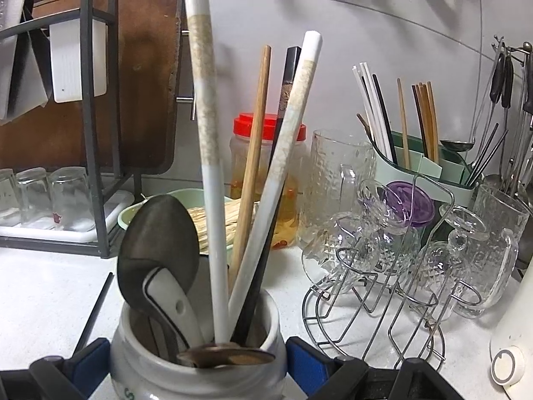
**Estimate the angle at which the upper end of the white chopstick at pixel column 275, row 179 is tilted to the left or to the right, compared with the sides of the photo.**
right by 16 degrees

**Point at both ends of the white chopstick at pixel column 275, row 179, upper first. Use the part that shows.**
column 312, row 30 and column 228, row 328

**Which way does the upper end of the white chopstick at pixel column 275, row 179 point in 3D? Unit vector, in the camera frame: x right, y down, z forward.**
[0.29, -0.96, 0.03]

